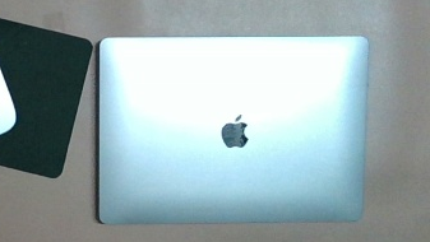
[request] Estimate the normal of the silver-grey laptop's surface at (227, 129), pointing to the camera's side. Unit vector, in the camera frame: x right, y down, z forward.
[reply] x=0.35, y=0.03, z=-0.93
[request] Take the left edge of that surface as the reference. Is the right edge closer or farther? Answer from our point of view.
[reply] farther
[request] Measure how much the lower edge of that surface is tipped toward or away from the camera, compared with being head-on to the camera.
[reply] away by 3 degrees
